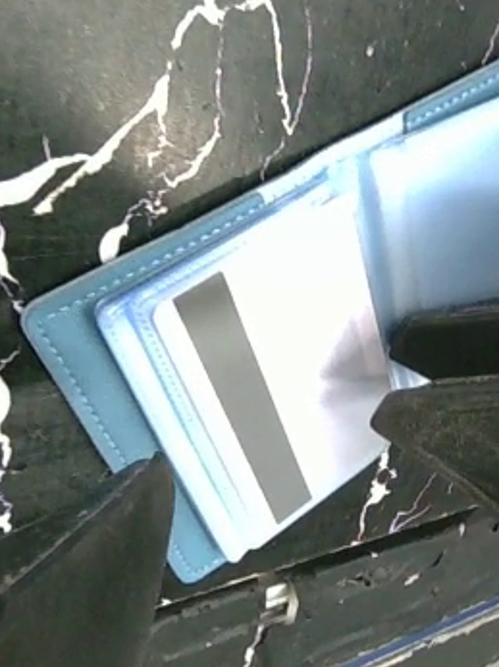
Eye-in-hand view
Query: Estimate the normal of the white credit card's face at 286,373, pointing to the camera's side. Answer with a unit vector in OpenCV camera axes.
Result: x=0.57, y=0.36, z=-0.74
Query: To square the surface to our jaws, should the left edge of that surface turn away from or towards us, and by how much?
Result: turn it away from us by 41°
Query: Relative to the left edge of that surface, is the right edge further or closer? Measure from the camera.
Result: further
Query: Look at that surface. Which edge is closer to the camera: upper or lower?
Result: the upper edge
